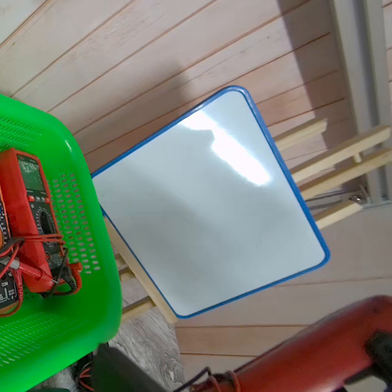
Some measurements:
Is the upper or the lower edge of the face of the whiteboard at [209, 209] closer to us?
Upper
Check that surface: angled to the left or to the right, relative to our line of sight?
Right
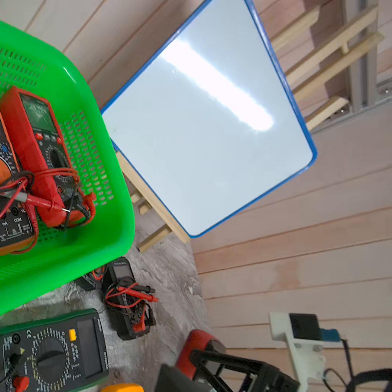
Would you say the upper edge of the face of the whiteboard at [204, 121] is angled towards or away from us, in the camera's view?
Towards
